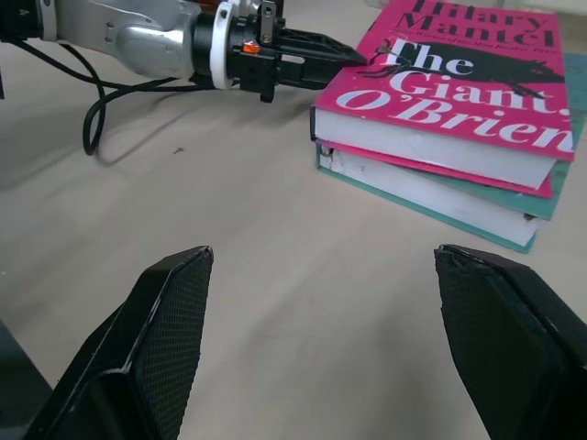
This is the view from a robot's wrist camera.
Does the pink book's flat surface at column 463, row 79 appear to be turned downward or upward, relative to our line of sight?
up

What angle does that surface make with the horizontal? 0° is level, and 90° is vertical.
1°

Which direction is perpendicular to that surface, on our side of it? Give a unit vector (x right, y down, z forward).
(-0.05, -0.66, -0.75)

